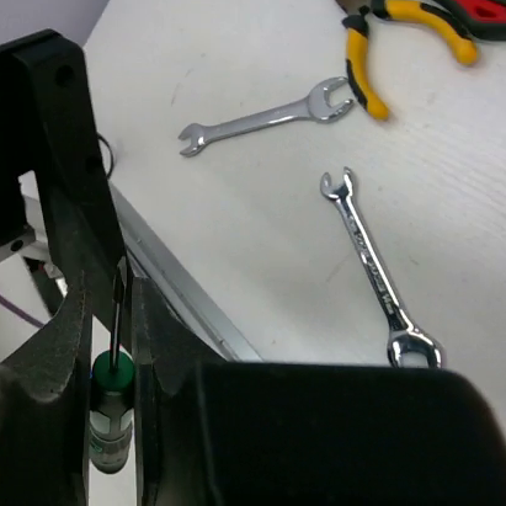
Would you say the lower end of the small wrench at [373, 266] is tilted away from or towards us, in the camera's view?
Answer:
towards
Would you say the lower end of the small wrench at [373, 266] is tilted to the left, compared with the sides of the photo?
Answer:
nope
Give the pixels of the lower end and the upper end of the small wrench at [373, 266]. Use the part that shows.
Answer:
[421, 372] and [330, 171]
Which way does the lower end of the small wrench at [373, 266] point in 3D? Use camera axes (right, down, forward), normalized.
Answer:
[0.25, 0.86, -0.44]
